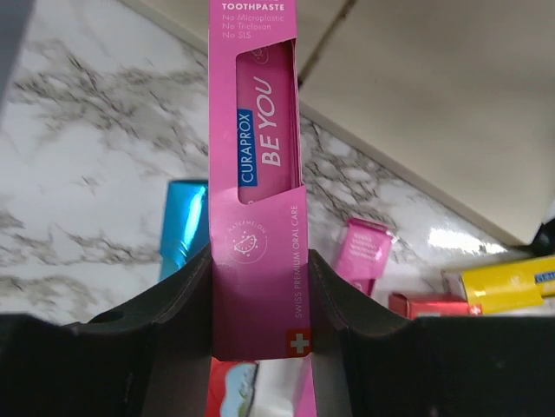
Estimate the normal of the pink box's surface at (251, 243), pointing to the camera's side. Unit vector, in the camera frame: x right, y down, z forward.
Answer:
x=0.06, y=-0.13, z=-0.99
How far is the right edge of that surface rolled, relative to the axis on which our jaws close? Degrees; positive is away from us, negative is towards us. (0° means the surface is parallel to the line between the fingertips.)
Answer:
4
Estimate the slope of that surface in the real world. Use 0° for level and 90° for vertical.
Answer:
4°
